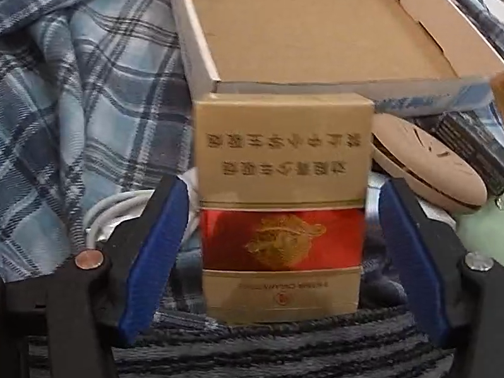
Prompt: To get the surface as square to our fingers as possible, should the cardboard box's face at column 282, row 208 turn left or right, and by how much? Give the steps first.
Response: Normal (right, down, forward): x=0.01, y=0.38, z=-0.93
Fingers: x=0.06, y=-0.51, z=0.86
Result: Turn it left by 4°.

